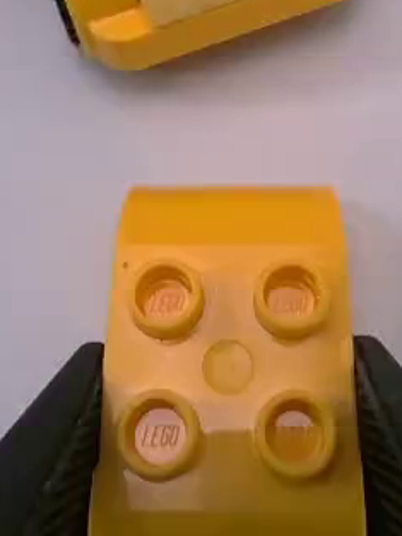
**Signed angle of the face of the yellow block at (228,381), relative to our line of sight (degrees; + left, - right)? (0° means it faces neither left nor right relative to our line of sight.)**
0

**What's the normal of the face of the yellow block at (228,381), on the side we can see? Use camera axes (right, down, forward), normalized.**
x=-0.03, y=-0.25, z=-0.97

